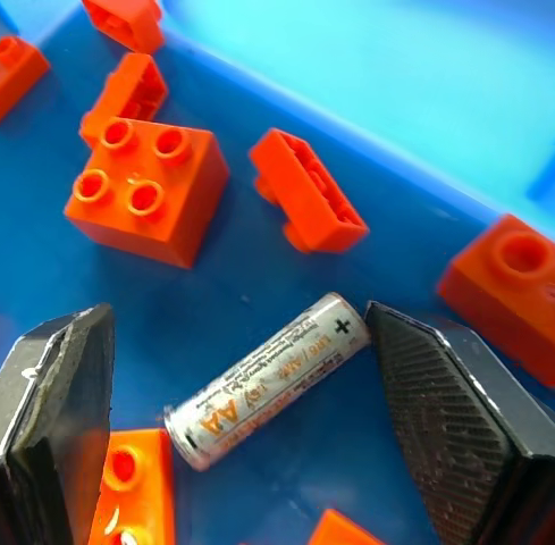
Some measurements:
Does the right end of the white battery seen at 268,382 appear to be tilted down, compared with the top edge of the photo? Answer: no
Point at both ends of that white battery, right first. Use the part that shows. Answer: 355,311 and 179,452
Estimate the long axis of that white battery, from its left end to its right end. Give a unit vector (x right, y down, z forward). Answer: x=0.76, y=-0.63, z=0.15
